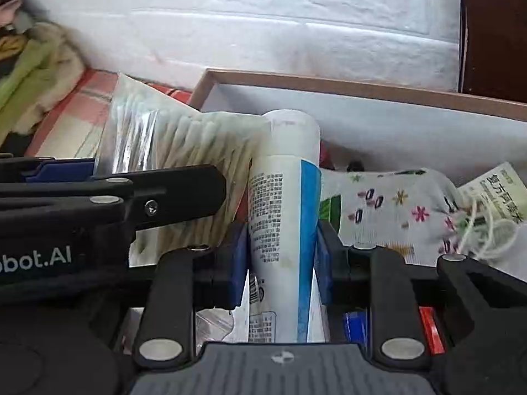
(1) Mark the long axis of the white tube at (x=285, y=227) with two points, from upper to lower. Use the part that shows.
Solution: (x=291, y=110) and (x=278, y=344)
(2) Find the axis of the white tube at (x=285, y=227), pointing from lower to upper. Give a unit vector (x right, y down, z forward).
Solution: (0.07, -0.97, 0.23)
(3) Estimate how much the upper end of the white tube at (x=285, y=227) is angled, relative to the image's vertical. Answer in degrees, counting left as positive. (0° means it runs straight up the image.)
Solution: -3
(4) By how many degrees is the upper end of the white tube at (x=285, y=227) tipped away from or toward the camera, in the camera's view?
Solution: away by 10 deg
